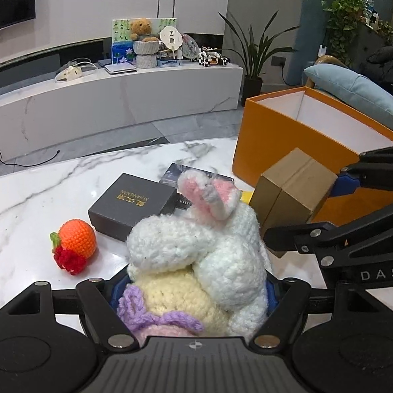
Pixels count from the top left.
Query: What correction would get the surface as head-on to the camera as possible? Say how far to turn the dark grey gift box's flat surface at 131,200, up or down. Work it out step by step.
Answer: Normal (right, down, forward): x=0.08, y=-0.74, z=-0.67
Result: turn it down by 47 degrees
